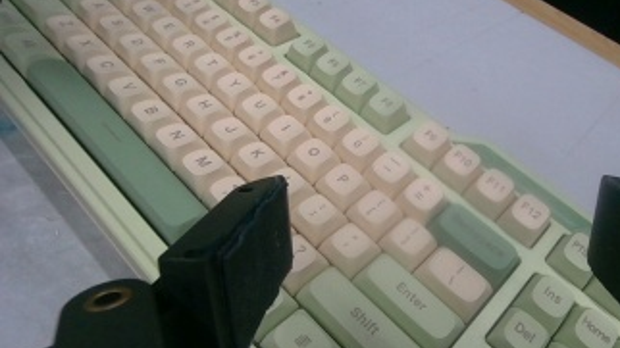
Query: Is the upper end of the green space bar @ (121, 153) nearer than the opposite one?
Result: no
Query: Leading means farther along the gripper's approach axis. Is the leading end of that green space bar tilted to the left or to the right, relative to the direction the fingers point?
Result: to the left
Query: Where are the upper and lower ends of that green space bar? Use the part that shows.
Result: (37, 61) and (190, 229)
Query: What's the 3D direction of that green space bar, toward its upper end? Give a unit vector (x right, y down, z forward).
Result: (-0.65, -0.59, 0.48)
